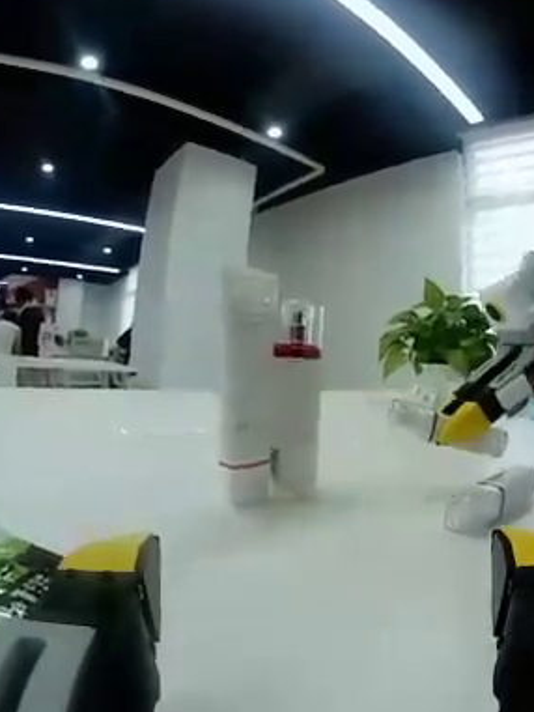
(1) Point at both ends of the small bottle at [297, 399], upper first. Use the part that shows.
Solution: [299, 300] and [296, 497]
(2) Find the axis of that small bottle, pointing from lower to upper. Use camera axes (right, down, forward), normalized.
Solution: [0.02, -1.00, 0.02]
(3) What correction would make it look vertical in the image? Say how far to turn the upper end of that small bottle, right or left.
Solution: Turn it 1° left
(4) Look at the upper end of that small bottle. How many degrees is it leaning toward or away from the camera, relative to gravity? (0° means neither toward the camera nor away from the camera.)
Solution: 1° away
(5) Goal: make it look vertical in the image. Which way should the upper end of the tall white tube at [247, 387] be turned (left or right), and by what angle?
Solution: Turn it 2° left
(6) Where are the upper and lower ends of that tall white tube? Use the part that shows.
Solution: [254, 268] and [244, 505]
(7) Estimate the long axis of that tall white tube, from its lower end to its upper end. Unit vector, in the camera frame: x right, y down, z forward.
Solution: [0.05, -1.00, 0.01]
